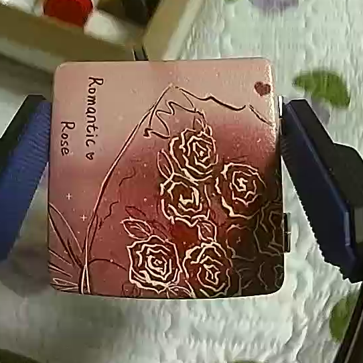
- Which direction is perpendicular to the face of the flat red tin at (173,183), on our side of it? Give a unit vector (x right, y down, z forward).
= (-0.05, -0.01, -1.00)
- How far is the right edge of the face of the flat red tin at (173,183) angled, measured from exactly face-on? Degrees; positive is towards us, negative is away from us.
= 4
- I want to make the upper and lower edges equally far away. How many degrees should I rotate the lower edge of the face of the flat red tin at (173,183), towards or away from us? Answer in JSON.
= {"turn": "none", "degrees": 0}
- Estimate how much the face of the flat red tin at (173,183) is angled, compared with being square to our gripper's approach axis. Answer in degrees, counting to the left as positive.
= 7
